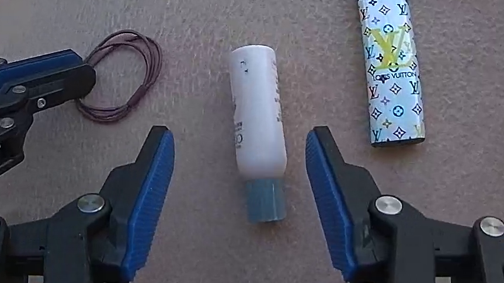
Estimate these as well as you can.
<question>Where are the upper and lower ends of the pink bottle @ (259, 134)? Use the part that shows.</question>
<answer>(251, 45) and (267, 222)</answer>
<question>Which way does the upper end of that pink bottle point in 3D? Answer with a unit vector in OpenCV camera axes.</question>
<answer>x=-0.09, y=-1.00, z=0.04</answer>
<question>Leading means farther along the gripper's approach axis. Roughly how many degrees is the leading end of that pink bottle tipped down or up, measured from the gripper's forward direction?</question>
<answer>57 deg up.</answer>
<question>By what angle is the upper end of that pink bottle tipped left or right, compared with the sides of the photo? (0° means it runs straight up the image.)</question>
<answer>5 deg left.</answer>
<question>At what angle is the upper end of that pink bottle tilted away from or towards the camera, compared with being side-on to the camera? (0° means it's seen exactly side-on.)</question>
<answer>3 deg away.</answer>
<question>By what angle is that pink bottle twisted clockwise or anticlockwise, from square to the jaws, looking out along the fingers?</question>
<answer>6 deg anticlockwise.</answer>
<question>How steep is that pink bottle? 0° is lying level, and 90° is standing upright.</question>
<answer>6 deg.</answer>
